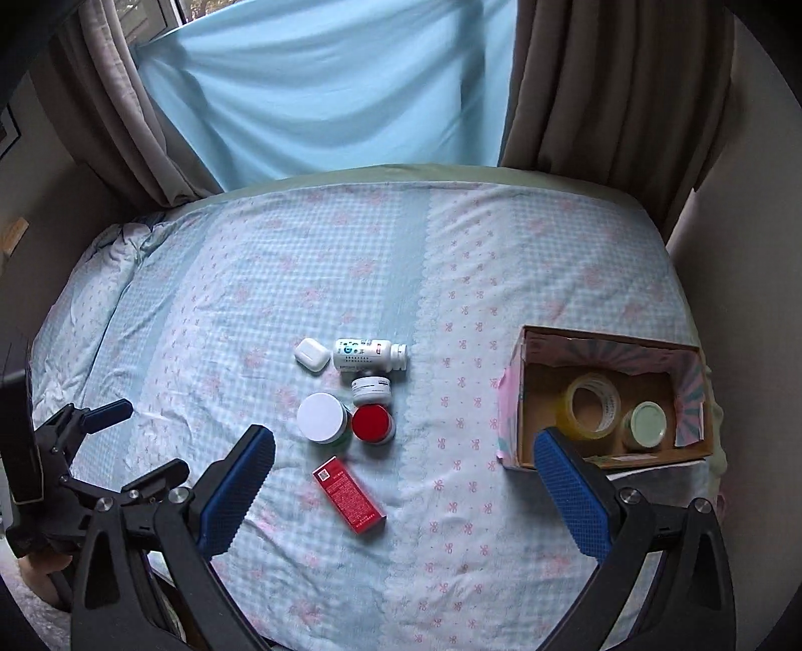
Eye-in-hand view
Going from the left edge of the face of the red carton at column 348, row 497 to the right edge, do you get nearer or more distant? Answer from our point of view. nearer
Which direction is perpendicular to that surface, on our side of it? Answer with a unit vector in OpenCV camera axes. [-0.11, -0.52, -0.85]
